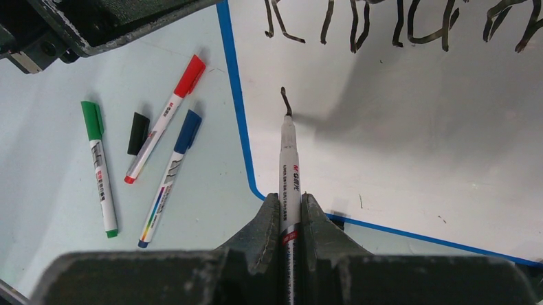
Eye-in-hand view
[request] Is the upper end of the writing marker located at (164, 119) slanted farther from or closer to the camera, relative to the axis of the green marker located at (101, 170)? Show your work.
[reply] Ends: upper (201, 59); lower (126, 182)
Axis, lower to upper (right, down, forward): [0.54, -0.84, -0.08]
Other ends: upper (89, 101); lower (112, 237)
Other axis, lower to upper: [-0.20, -0.97, 0.12]
Result: Closer
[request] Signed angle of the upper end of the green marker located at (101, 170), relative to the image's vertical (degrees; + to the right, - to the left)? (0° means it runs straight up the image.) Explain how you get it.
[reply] Ends: upper (89, 101); lower (112, 237)
Result: -10
